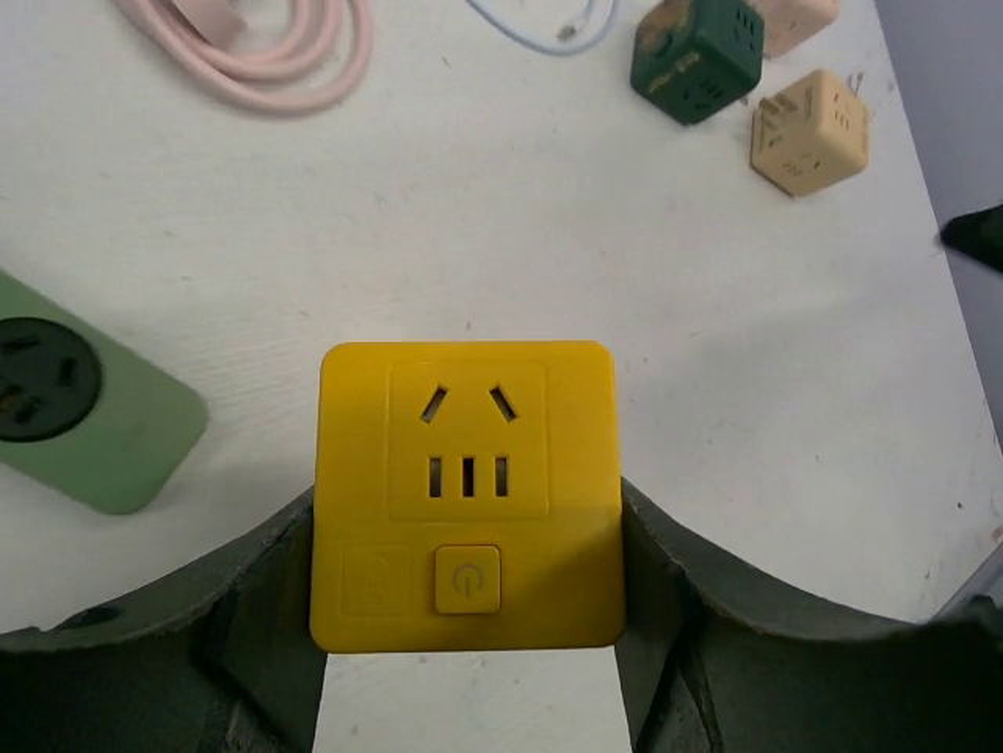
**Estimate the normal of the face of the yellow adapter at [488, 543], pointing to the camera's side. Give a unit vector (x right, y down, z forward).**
[0.04, -0.23, -0.97]

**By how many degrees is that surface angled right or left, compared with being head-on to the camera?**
Right by 1°

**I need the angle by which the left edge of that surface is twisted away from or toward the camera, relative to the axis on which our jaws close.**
Toward by 2°

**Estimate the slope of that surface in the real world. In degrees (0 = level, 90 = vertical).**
29°

